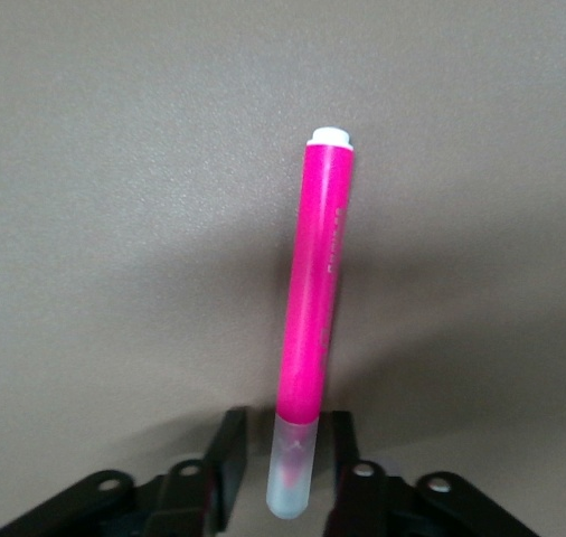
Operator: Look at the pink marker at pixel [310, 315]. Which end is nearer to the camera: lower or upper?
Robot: Upper.
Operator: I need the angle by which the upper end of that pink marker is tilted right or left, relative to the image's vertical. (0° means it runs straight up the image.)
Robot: 7° right.
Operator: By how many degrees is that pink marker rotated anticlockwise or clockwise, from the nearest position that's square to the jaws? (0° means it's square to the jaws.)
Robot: 8° clockwise.
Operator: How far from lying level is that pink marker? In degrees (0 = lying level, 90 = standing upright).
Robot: 2°.
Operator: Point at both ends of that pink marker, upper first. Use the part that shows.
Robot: [333, 127] and [285, 518]
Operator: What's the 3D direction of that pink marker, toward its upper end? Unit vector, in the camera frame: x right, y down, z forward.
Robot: (0.11, -0.98, -0.17)
